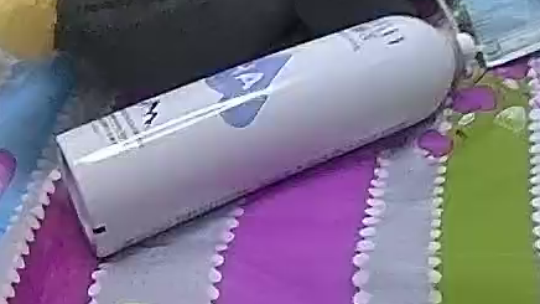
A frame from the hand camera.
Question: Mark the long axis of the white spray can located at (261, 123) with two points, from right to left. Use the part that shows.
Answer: (456, 48) and (72, 204)

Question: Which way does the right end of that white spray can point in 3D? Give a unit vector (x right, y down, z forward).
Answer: [0.88, -0.35, 0.32]

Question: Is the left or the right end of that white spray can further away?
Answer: the right end

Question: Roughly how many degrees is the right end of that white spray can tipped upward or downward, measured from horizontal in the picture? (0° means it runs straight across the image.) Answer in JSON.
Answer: {"direction": "up", "degrees": 22}

